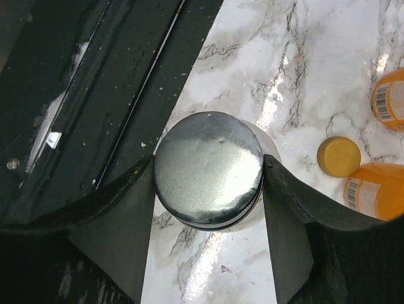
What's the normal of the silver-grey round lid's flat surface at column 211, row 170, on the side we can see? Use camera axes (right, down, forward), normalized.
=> (-0.14, -0.22, -0.97)
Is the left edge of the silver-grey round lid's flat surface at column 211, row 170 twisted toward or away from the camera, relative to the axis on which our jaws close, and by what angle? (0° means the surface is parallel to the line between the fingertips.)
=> 4° away
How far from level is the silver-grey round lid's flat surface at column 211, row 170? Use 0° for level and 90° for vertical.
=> 18°
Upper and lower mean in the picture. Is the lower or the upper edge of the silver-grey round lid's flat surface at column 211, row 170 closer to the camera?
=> lower
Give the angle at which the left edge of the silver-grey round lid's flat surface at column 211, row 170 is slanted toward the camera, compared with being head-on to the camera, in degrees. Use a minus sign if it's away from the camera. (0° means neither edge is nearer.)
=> -6
